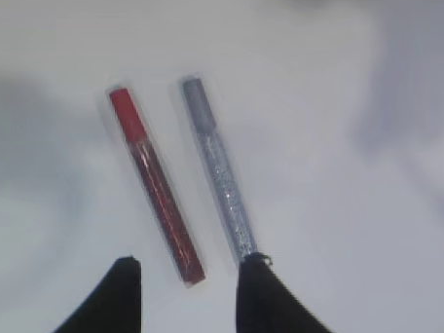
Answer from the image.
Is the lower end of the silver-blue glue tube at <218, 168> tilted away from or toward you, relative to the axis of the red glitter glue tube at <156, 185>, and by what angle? Away from me by 1°
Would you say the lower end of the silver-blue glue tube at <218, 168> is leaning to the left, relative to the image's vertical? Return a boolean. False
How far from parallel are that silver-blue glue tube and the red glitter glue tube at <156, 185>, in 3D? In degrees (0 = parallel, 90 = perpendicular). 4°
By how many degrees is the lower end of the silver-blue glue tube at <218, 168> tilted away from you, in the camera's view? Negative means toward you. 4
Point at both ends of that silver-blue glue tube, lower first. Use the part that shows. <248, 259> and <189, 77>
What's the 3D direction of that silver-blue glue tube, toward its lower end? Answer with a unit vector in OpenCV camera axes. x=0.31, y=0.95, z=0.06
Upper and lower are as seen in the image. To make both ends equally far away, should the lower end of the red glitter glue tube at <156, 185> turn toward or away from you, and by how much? Turn it toward me by 2°
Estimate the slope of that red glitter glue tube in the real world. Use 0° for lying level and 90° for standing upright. 2°
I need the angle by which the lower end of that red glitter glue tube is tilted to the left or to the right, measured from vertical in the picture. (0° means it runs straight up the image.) To the right by 22°
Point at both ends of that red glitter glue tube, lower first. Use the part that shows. <196, 283> and <117, 88>
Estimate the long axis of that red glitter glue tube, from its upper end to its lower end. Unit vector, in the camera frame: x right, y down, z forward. x=0.38, y=0.93, z=0.04
